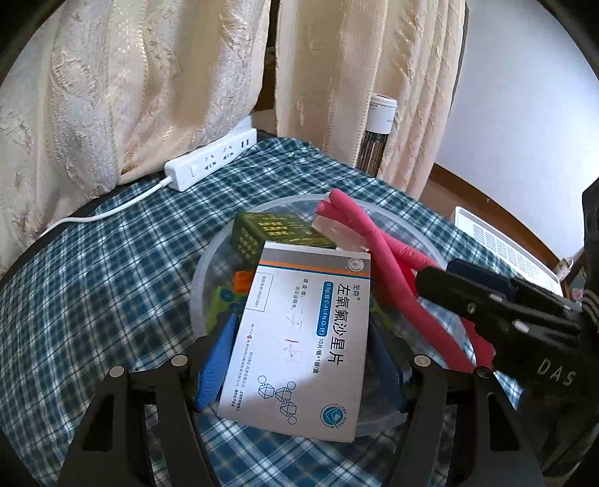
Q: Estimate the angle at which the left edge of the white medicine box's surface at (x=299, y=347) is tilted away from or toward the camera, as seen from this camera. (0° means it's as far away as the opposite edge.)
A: 3° away
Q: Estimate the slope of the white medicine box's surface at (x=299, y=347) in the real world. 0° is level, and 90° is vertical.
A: 8°
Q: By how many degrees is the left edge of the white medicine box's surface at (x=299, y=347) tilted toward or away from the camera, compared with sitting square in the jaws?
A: 3° away
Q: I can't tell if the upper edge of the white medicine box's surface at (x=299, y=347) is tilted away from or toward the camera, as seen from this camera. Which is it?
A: away
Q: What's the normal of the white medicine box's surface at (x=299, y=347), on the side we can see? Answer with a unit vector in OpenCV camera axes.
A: [-0.05, -0.64, -0.77]
